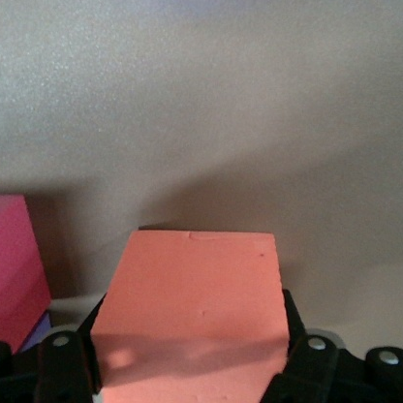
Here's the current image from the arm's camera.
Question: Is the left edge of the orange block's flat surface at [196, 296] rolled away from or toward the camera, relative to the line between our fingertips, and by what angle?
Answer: 3 degrees toward the camera

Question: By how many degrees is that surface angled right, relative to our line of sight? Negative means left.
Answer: 0

